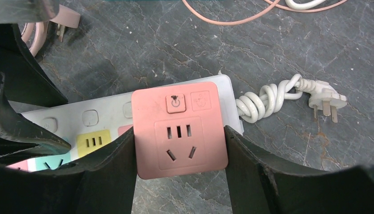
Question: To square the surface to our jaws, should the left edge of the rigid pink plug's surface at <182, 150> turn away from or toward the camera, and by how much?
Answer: Turn it away from the camera by 3°

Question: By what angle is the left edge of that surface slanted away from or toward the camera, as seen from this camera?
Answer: Toward the camera by 2°

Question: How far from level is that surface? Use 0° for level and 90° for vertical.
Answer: 4°

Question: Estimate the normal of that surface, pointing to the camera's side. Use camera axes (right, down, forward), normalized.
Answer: (0.06, -0.14, -0.99)

